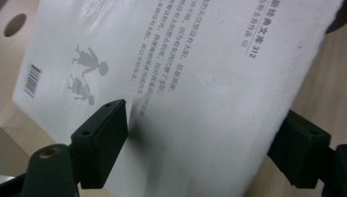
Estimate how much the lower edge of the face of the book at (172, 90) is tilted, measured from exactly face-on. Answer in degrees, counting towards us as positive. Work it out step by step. Normal (right, down, forward): (-0.42, -0.08, -0.90)
Result: 7
